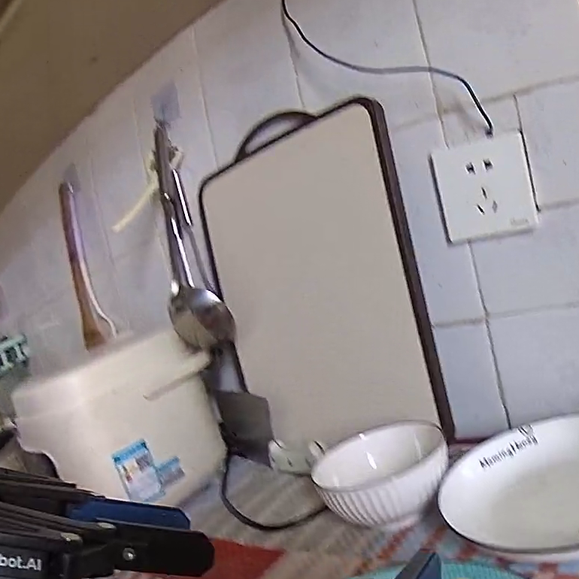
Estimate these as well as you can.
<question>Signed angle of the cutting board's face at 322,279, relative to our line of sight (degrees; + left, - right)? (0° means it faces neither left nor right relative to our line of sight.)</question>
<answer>39</answer>
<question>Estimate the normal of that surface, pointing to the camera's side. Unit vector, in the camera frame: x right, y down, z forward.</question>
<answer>[-0.67, 0.14, -0.73]</answer>
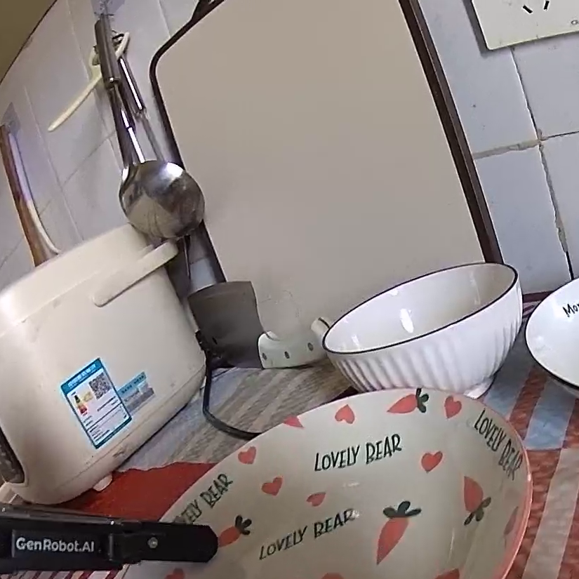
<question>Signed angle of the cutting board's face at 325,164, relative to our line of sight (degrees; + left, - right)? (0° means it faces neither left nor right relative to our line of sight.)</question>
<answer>35</answer>
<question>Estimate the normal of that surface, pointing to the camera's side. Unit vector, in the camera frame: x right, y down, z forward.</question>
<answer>[-0.61, 0.29, -0.74]</answer>
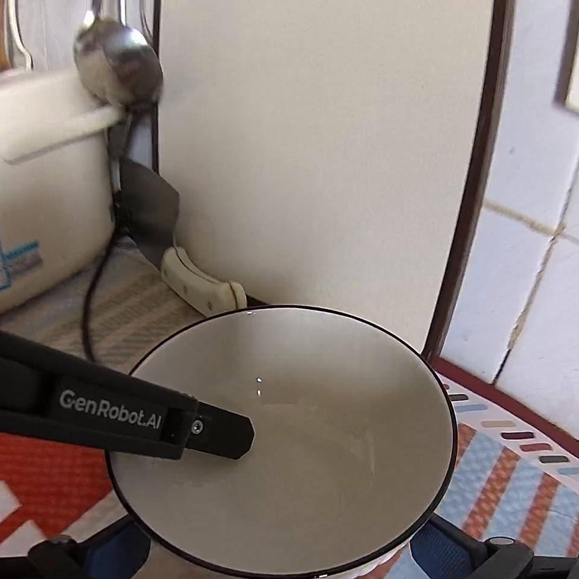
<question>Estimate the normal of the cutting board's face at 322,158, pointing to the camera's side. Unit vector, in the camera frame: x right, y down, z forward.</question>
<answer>[-0.59, 0.25, -0.77]</answer>
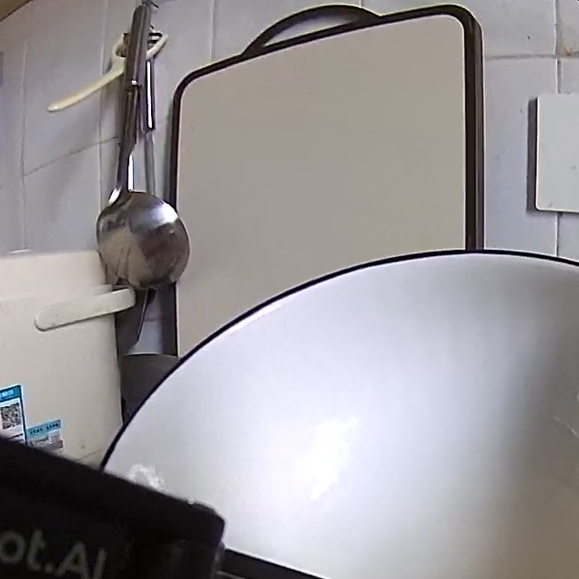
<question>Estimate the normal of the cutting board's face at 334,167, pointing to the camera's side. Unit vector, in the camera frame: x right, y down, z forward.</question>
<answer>[-0.57, 0.05, -0.82]</answer>
